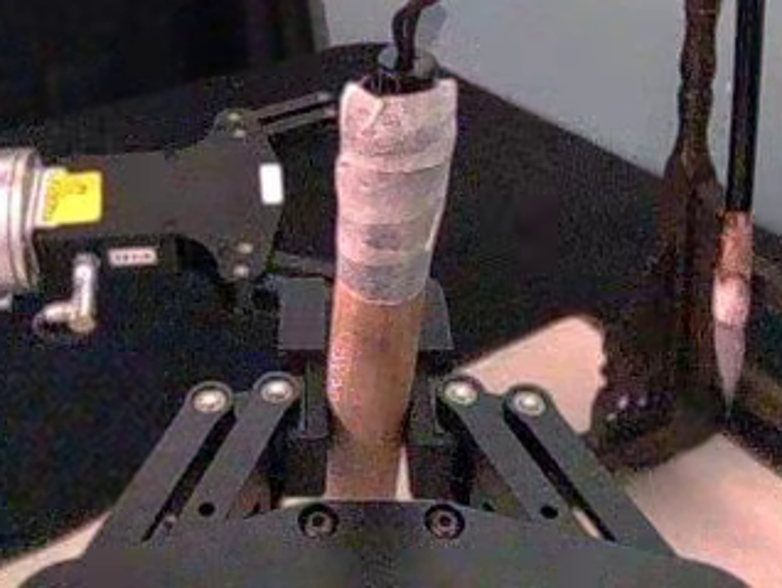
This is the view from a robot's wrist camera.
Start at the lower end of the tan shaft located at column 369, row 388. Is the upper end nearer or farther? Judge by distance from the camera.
Nearer

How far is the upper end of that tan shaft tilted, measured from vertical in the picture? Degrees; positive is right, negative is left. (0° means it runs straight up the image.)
4

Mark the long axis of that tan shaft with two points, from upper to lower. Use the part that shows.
column 376, row 284 and column 362, row 500

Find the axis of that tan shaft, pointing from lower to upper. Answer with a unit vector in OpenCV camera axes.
(0.06, -0.72, -0.70)

